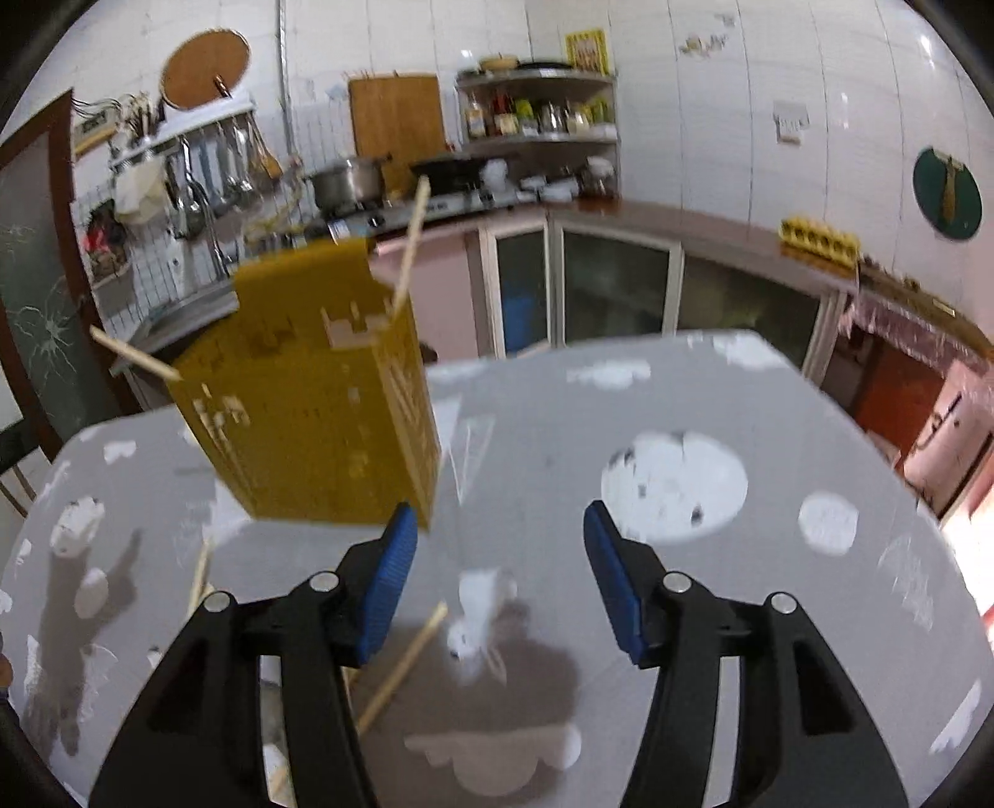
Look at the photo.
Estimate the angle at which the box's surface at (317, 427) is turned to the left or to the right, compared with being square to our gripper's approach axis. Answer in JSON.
{"direction": "none", "degrees": 0}
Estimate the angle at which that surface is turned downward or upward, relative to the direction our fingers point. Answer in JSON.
{"direction": "down", "degrees": 22}
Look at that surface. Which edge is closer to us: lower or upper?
the upper edge
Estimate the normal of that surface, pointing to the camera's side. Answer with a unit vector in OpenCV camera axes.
(0.00, 0.59, -0.80)
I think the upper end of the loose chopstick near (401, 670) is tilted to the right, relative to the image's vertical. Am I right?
yes
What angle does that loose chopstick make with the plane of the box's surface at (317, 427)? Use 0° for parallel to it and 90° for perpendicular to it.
63°
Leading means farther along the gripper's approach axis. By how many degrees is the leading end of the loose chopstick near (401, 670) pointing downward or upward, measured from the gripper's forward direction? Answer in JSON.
{"direction": "up", "degrees": 24}
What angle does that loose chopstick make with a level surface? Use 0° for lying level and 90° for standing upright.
1°
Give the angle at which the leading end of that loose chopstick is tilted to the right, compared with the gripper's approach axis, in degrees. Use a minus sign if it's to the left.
29
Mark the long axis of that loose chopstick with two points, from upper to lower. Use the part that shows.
(446, 604) and (355, 734)
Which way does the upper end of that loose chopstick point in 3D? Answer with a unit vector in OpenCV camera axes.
(0.45, -0.55, 0.70)
